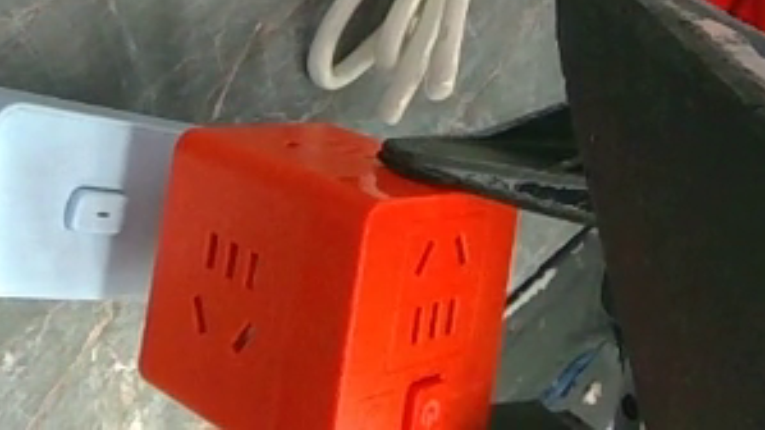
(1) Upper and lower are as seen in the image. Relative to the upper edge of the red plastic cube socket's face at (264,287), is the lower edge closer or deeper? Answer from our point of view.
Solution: Deeper
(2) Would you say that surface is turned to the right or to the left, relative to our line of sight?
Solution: Left
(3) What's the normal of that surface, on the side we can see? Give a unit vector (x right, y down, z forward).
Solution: [-0.55, 0.12, -0.83]
